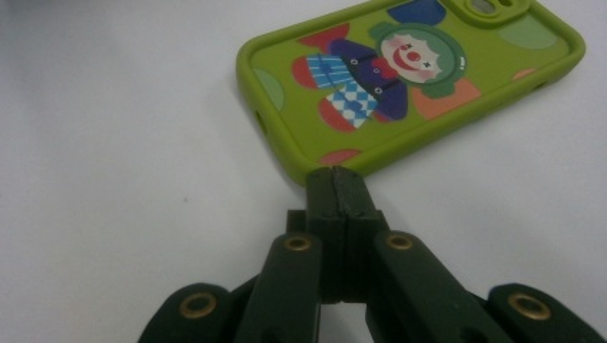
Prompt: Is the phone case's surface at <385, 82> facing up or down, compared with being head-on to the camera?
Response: Up

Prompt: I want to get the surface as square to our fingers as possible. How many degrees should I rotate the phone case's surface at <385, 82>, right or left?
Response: Turn it left by 2°

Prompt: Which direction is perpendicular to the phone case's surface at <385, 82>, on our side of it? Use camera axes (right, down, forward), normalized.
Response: x=0.03, y=-0.43, z=-0.90

